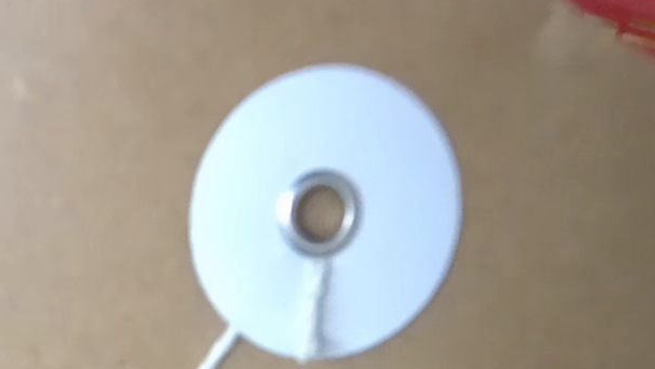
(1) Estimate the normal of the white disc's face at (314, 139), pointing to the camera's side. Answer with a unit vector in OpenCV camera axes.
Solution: (0.07, 0.01, -1.00)
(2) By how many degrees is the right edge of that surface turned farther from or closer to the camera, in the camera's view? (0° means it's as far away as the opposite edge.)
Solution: 3° farther from the camera.
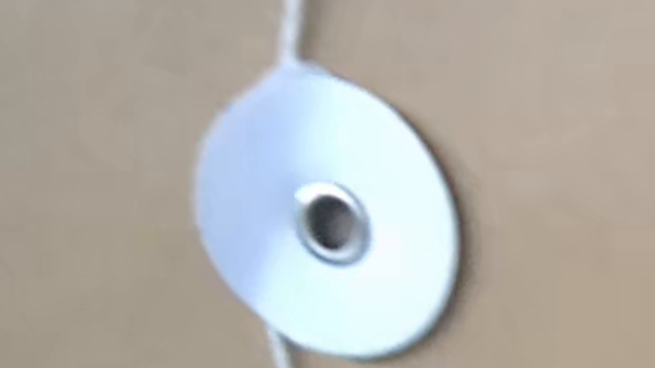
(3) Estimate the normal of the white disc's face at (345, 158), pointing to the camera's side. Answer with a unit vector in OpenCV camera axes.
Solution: (-0.48, 0.09, -0.87)
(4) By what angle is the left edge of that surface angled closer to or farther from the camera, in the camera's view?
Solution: 28° farther from the camera.
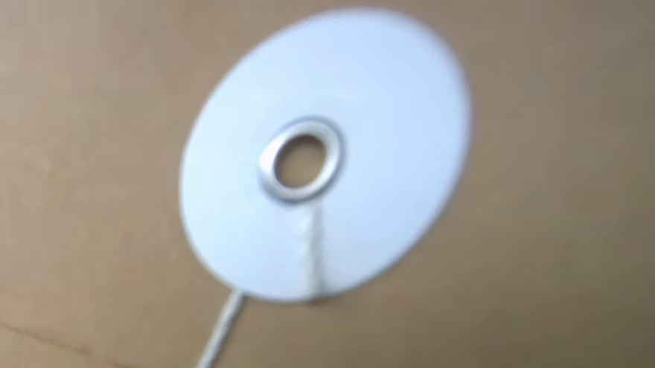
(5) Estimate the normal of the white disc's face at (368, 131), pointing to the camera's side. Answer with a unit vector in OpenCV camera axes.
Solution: (-0.07, -0.10, -0.99)
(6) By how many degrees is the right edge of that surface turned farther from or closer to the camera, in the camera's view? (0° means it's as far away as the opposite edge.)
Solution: 2° closer to the camera.
